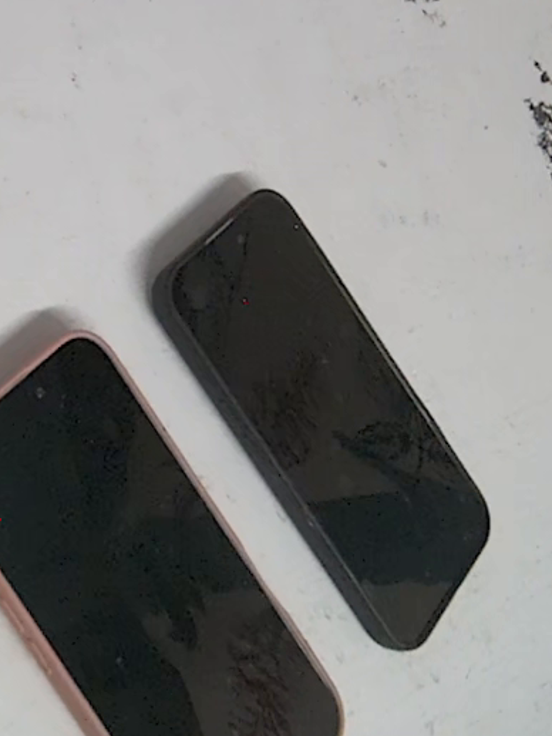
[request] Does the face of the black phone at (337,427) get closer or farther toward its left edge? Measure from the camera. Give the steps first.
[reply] Normal (right, down, forward): (0.63, -0.21, -0.75)
Result: closer
